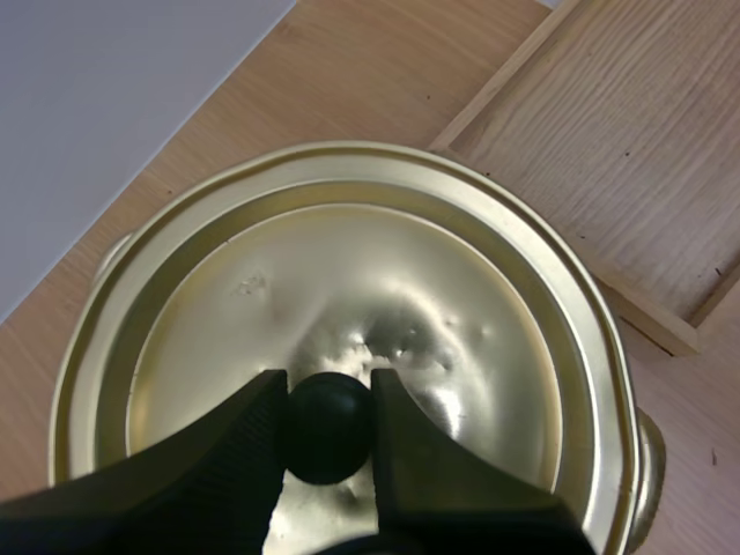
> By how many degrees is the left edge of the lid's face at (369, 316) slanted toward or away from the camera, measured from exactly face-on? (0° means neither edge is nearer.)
away by 5°
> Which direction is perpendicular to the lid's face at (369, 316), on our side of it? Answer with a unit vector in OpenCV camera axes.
x=-0.08, y=-0.10, z=-0.99
